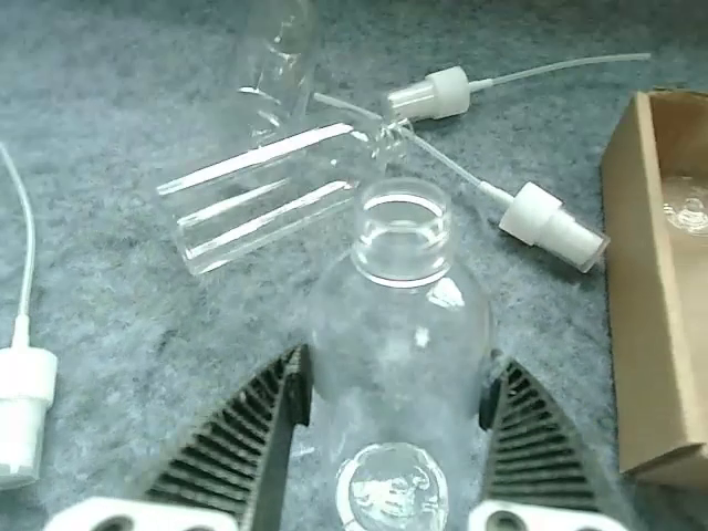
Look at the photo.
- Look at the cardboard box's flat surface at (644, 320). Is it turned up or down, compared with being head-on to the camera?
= Up
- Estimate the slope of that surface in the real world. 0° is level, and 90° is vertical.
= 90 degrees
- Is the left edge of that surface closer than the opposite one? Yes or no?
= No
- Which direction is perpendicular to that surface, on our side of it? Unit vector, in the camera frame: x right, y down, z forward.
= (-0.98, -0.18, 0.11)
